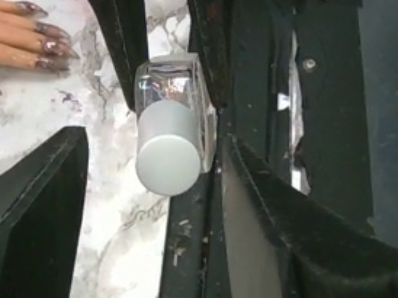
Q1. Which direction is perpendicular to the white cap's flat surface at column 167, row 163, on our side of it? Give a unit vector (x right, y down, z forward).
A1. (-0.04, 0.37, -0.93)

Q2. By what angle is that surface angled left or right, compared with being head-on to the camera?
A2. left by 6°

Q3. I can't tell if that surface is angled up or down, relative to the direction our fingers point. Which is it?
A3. up

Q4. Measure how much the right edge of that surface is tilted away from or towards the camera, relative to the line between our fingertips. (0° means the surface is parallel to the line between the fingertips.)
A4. towards the camera by 4°

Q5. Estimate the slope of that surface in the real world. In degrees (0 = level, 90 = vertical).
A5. 45°

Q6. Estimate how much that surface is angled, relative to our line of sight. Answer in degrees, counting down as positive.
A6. 23

